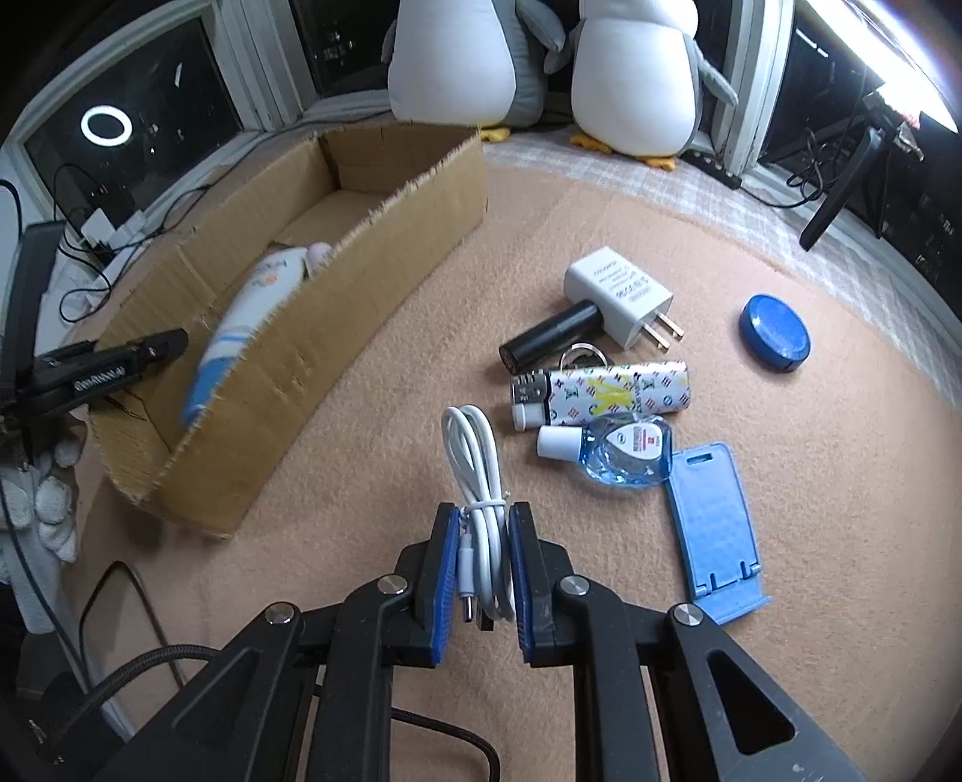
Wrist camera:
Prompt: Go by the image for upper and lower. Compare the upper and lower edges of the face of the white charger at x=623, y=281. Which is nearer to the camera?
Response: lower

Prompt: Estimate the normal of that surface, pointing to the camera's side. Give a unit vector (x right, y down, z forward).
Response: (-0.10, -0.50, -0.86)

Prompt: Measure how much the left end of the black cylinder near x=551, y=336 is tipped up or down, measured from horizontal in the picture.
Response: 29° down

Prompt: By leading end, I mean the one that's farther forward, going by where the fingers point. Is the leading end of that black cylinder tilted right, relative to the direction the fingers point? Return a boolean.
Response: true

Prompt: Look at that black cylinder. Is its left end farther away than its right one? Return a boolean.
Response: false

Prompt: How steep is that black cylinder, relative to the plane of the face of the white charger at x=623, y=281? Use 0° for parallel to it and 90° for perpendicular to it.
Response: 1°

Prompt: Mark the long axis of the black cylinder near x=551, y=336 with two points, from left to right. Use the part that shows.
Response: x=503, y=363 and x=599, y=309

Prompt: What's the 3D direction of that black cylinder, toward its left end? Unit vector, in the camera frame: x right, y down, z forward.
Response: (-0.84, 0.50, -0.20)

